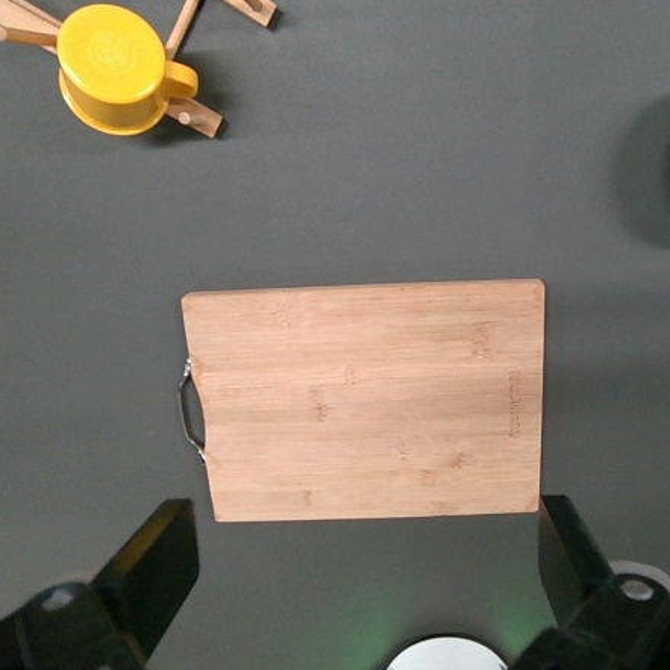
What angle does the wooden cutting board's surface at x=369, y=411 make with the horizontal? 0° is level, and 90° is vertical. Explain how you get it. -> Normal (right, down, forward): [-0.12, 0.31, -0.94]
Up: [-0.11, 0.30, -0.95]
Result: 1 deg
